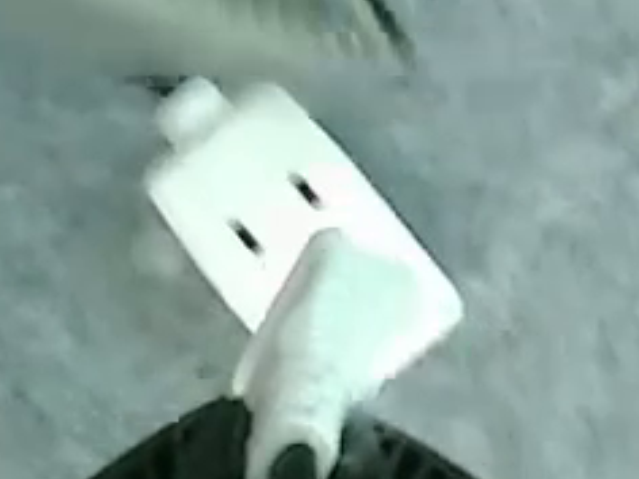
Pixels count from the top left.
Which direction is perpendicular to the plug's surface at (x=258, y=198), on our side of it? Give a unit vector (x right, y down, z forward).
[0.06, -0.05, -1.00]
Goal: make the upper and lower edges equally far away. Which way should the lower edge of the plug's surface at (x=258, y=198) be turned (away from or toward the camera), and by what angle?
turn it 5 degrees away from the camera
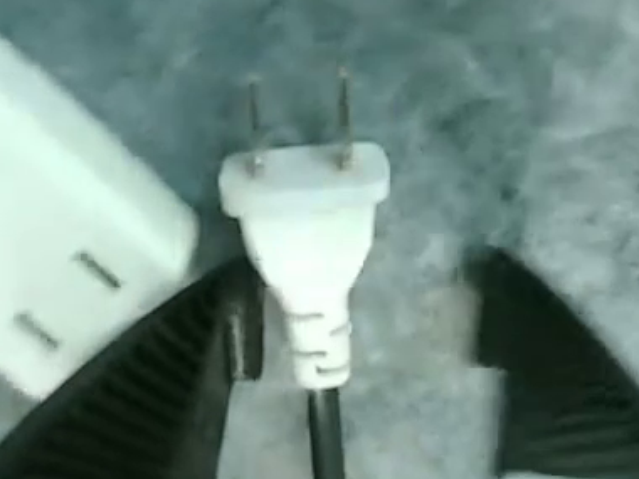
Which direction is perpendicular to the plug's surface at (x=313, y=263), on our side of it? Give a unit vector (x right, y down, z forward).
[0.06, 0.51, -0.86]
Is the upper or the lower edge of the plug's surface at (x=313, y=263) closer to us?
upper
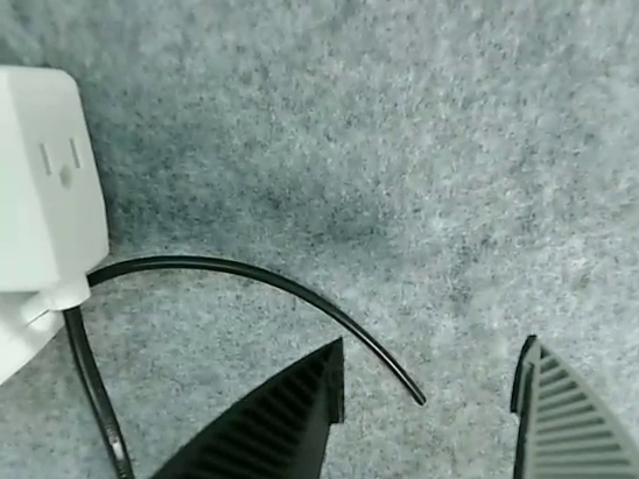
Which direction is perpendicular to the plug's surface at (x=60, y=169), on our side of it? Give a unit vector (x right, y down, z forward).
[0.99, -0.03, -0.15]
